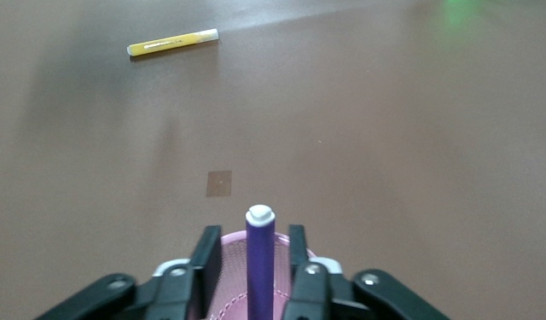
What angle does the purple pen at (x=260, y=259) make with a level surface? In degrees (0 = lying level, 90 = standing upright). 53 degrees.
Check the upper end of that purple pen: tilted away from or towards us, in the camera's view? Towards.
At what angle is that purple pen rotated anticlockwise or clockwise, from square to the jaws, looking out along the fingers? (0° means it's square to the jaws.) Clockwise by 2 degrees.
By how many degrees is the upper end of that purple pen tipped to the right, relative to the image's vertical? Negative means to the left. 0
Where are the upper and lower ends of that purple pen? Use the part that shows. (x=260, y=205) and (x=260, y=319)
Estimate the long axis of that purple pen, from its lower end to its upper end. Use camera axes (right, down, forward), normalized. (0.01, -0.96, -0.27)
